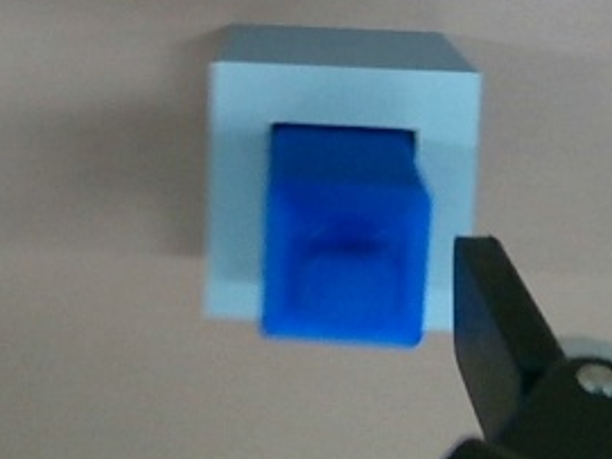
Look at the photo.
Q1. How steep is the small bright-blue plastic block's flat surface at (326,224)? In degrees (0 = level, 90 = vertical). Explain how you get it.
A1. Normal (right, down, forward): x=-0.02, y=0.21, z=-0.98
Up: x=0.02, y=0.39, z=-0.92
Result: 11 degrees

